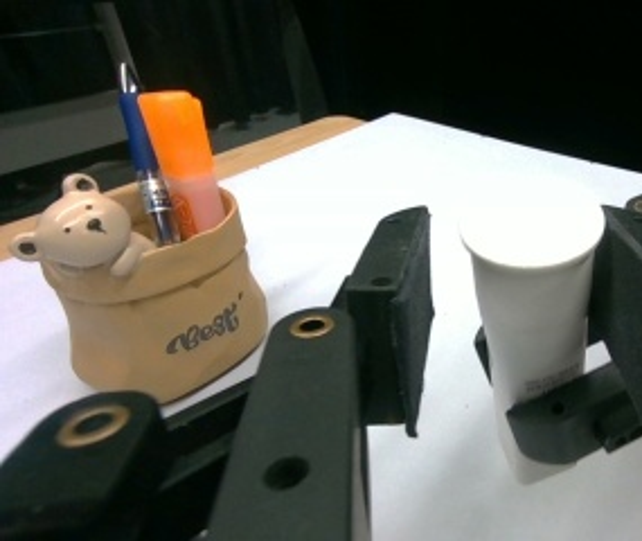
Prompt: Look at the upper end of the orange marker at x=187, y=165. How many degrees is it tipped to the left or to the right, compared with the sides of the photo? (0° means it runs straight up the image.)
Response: 15 degrees to the left.

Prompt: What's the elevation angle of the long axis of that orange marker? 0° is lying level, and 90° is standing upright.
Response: 75 degrees.

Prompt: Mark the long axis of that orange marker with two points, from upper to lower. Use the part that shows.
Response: x=168, y=91 and x=205, y=234

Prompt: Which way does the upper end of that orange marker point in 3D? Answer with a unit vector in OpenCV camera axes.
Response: x=-0.16, y=-0.94, z=-0.31

